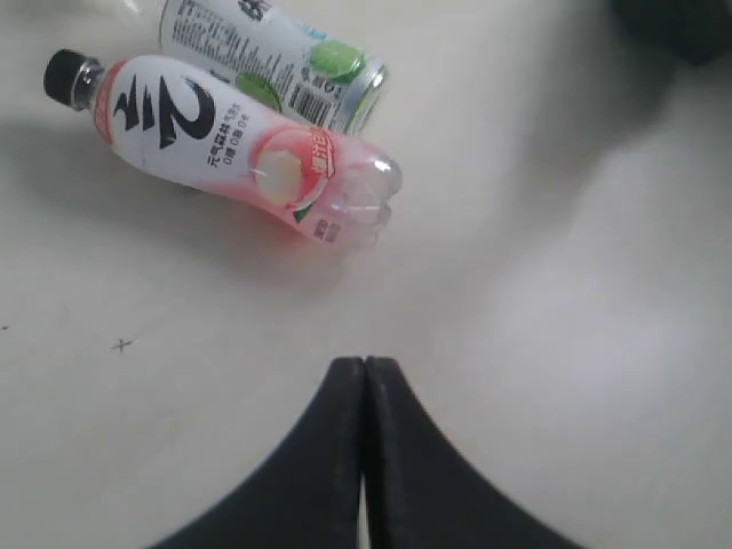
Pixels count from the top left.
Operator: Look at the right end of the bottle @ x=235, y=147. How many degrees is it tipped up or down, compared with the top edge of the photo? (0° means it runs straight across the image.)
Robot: Down by 24 deg.
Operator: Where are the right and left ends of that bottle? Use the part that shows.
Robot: x=390, y=214 and x=48, y=65
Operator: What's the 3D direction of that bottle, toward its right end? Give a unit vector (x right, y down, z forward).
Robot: (0.92, 0.38, 0.12)
